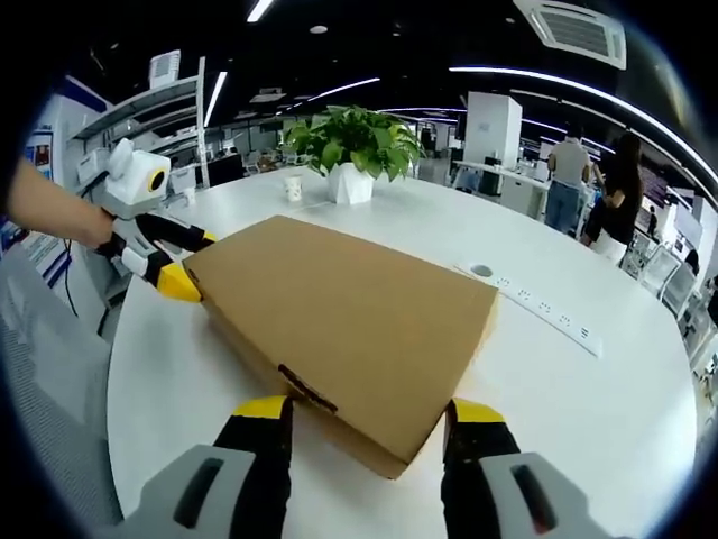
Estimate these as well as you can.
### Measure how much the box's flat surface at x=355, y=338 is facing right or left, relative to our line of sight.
left by 2°

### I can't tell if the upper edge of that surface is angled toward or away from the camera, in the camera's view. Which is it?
away from the camera

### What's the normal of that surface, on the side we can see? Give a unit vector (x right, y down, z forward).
(-0.01, -0.84, -0.53)

